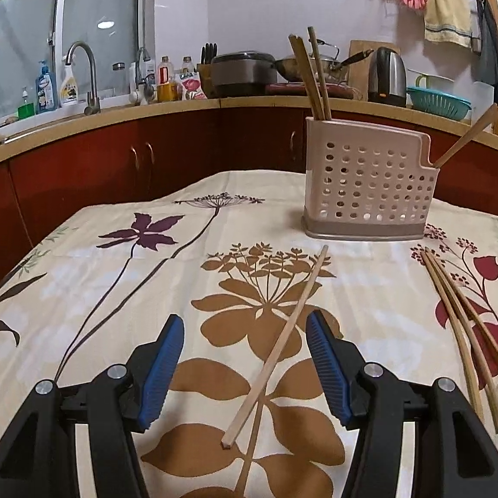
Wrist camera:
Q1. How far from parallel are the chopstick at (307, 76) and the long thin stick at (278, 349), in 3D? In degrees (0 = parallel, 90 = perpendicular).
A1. 68 deg

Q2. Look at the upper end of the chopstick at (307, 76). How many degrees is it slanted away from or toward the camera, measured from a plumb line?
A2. 19 deg toward

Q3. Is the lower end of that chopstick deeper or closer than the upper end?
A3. deeper

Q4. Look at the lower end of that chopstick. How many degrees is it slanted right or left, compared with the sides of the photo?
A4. 17 deg right

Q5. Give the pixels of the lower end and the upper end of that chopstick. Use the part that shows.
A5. (319, 120) and (293, 34)

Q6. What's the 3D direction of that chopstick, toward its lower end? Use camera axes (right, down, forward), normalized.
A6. x=0.34, y=0.63, z=0.70

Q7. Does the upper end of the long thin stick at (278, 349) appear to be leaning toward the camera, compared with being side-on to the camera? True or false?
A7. false

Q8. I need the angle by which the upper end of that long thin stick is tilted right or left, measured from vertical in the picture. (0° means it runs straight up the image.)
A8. 27 deg right

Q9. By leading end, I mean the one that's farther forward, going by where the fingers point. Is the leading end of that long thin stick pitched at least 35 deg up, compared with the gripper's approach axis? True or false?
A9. false

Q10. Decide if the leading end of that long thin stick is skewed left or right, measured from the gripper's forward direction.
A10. right

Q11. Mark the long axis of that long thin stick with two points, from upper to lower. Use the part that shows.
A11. (325, 245) and (222, 447)

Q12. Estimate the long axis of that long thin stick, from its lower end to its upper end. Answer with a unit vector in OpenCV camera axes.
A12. x=0.43, y=-0.49, z=0.76

